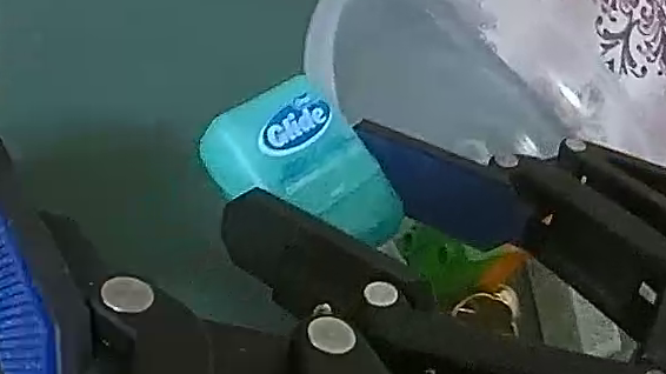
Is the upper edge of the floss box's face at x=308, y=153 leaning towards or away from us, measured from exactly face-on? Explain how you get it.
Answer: Normal (right, down, forward): [0.50, -0.46, -0.74]
Result: Away from us.
